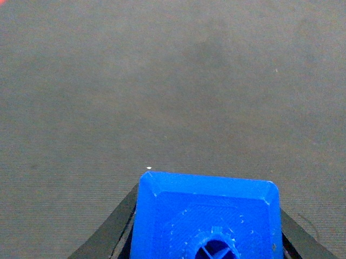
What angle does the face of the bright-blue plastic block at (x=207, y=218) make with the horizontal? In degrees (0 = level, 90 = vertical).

17 degrees

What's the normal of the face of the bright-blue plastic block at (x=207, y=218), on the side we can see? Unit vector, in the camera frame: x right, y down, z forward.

[0.03, -0.34, -0.94]

